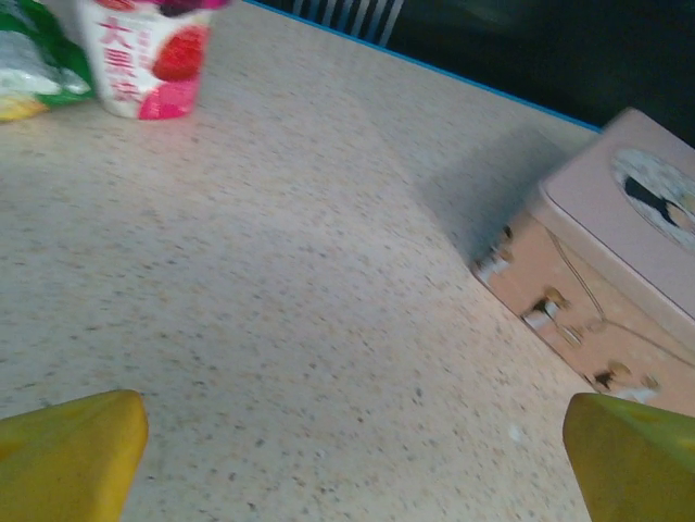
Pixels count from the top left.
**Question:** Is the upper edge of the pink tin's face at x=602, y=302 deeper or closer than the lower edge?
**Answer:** closer

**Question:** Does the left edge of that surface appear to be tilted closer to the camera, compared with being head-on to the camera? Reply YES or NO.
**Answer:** NO

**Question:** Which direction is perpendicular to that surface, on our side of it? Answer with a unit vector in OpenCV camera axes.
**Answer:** (-0.68, 0.45, -0.58)

